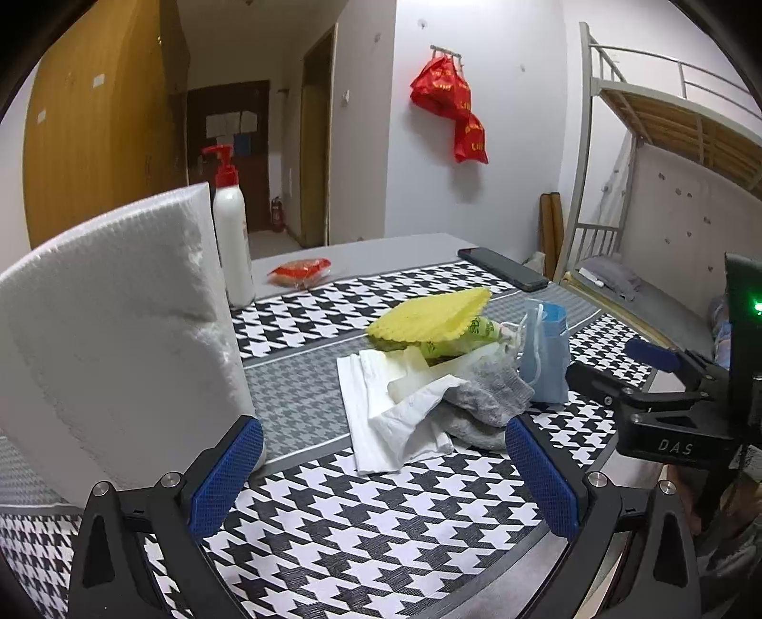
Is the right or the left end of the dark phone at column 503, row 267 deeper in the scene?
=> Left.
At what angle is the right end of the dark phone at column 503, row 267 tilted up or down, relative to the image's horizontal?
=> Down by 26 degrees.
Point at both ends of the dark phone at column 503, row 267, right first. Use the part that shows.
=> column 545, row 289 and column 460, row 247
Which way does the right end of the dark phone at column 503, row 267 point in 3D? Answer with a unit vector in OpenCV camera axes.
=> (0.53, 0.45, -0.72)
